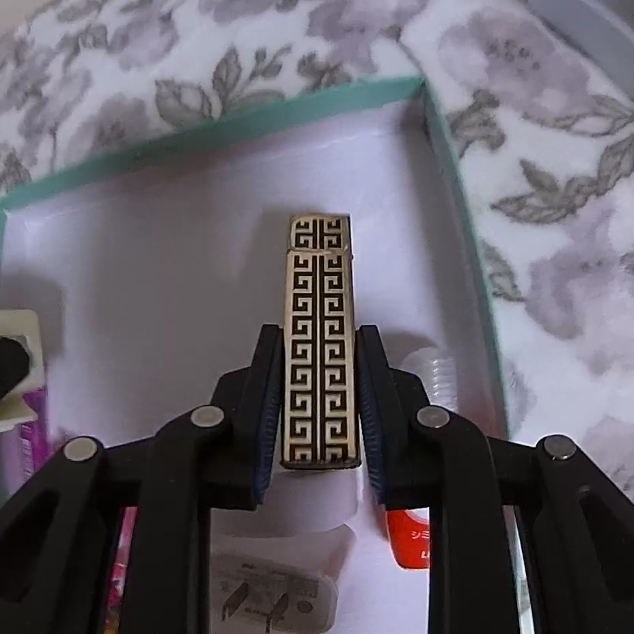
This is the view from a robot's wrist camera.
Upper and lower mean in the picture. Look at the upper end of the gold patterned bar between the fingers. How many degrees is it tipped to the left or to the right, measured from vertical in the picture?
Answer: 0°
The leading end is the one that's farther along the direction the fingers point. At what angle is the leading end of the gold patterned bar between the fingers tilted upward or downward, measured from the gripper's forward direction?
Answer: Up by 41°
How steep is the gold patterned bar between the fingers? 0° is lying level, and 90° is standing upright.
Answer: 15°
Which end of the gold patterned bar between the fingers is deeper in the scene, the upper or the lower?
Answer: Upper
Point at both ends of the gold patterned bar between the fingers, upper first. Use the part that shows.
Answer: column 318, row 214 and column 319, row 469
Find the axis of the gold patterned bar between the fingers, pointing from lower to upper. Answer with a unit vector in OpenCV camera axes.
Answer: [0.00, -0.92, 0.38]
